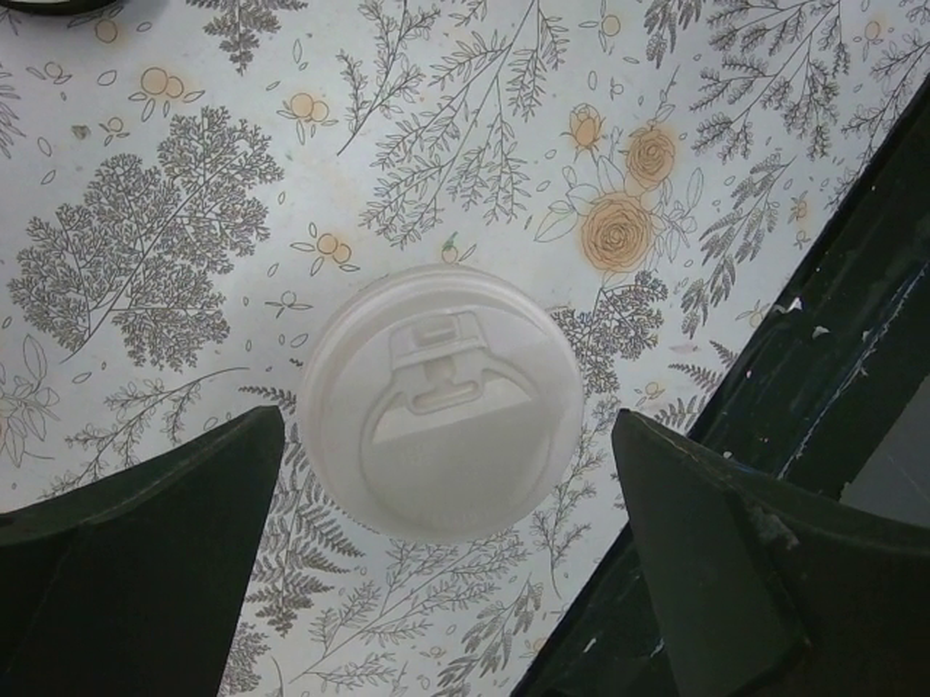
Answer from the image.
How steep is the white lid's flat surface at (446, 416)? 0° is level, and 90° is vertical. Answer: 3 degrees
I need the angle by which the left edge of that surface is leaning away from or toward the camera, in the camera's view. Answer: toward the camera by 12 degrees
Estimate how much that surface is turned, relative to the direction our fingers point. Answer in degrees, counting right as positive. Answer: 14
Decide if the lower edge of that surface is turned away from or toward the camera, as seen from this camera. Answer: away from the camera
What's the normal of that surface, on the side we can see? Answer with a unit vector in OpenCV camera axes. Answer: x=0.22, y=0.30, z=-0.93
